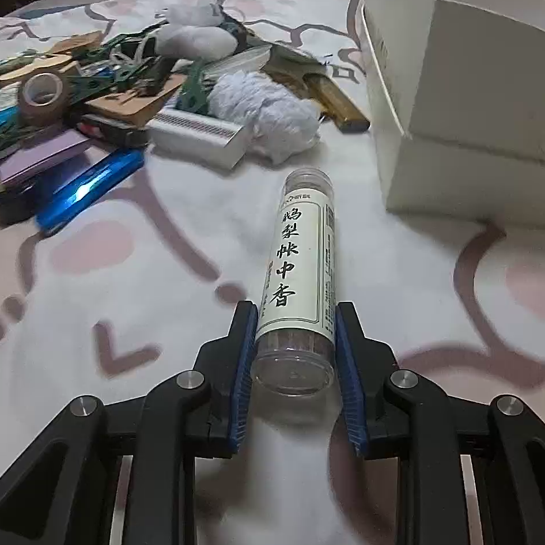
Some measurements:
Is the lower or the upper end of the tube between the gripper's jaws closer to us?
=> lower
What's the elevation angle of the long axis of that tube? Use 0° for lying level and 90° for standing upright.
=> 7 degrees
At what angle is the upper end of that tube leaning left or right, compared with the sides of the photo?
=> right by 6 degrees
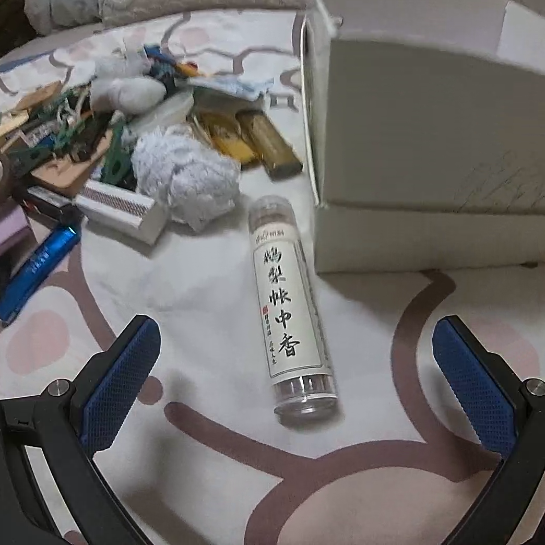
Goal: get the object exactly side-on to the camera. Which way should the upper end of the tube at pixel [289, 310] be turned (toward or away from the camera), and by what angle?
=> turn it toward the camera by 30 degrees
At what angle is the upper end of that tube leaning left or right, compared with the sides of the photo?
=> left by 11 degrees
